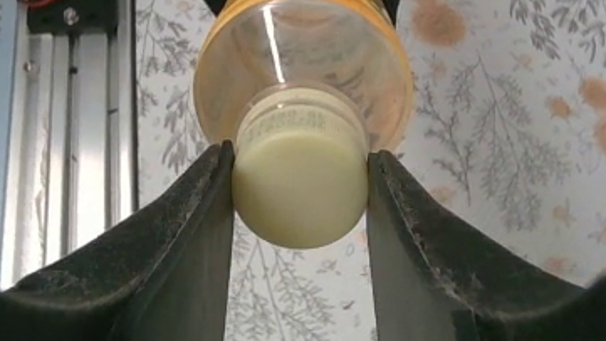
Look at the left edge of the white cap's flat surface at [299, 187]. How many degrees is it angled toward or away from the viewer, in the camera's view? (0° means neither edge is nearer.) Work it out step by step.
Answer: Normal (right, down, forward): [0.05, 0.51, -0.86]
Result: 3 deg toward
